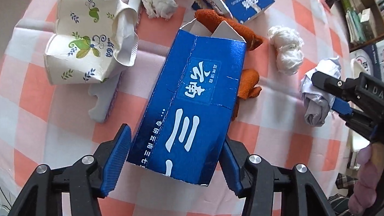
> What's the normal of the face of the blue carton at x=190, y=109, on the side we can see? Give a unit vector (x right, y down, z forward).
x=-0.21, y=-0.23, z=-0.95
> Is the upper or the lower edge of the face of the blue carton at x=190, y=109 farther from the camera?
upper
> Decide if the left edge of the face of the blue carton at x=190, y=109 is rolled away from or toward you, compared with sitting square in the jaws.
away
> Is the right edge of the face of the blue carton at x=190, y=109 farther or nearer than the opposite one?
nearer
